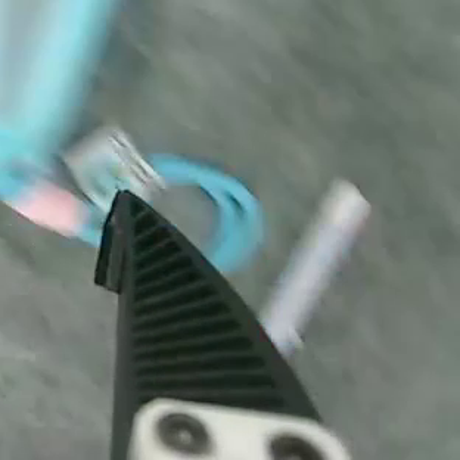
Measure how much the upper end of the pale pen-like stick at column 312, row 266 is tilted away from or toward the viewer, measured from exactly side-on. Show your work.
Ends: upper column 357, row 186; lower column 267, row 346
Axis, lower to upper (right, down, forward): [0.48, -0.87, -0.07]
Result: 4° toward the viewer
